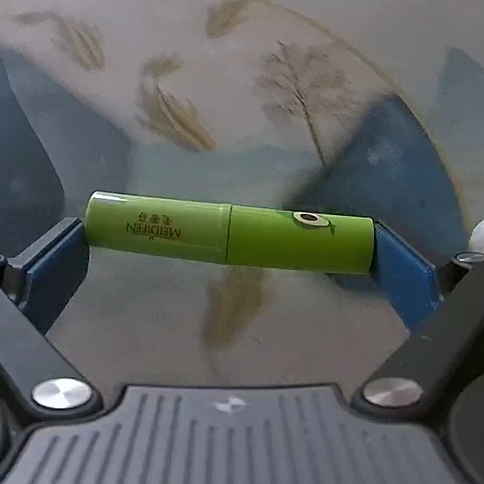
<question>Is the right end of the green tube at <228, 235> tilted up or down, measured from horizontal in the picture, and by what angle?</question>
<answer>6 degrees down</answer>
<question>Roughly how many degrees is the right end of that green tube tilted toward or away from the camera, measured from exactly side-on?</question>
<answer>5 degrees toward the camera</answer>
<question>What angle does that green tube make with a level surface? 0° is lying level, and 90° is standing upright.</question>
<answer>8 degrees</answer>
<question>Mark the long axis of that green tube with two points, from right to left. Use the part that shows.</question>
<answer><374, 248> and <84, 216></answer>
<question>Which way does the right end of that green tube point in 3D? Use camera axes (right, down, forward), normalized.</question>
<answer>(0.99, 0.11, -0.05)</answer>
